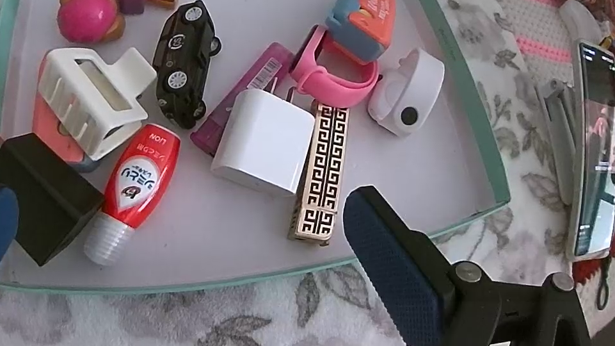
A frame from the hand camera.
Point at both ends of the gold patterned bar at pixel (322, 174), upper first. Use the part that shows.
(334, 104) and (306, 244)
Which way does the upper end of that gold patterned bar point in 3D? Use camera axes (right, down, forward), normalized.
(0.18, -0.94, 0.30)
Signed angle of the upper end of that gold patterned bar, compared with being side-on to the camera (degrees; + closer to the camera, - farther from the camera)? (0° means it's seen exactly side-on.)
-18
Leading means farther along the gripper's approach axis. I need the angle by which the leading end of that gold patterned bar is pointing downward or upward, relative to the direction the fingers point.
up by 47 deg
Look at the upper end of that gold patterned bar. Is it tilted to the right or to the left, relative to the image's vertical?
right
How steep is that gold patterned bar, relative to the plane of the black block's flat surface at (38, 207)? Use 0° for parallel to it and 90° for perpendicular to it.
25 deg
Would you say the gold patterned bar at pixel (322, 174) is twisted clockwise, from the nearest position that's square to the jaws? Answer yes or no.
yes
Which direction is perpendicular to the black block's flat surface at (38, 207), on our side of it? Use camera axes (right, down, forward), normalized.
(0.12, 0.17, -0.98)
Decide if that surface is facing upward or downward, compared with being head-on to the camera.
down
